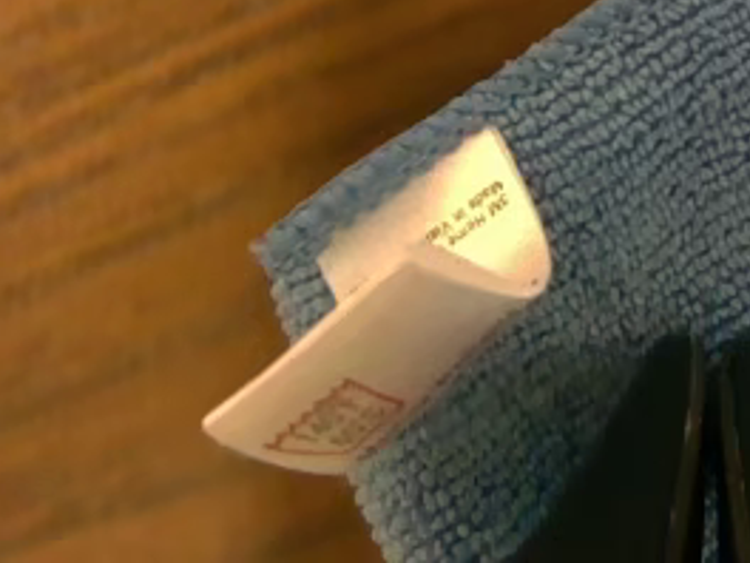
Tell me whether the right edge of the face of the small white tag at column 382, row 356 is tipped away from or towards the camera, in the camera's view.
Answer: away from the camera
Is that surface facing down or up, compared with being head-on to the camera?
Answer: down
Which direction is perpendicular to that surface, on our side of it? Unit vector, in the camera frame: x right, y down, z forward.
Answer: x=0.21, y=0.64, z=-0.74
